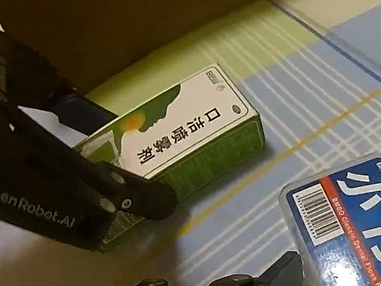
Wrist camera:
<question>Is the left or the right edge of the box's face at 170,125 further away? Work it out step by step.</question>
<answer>Normal (right, down, forward): x=-0.35, y=-0.59, z=-0.73
Result: The left edge.</answer>
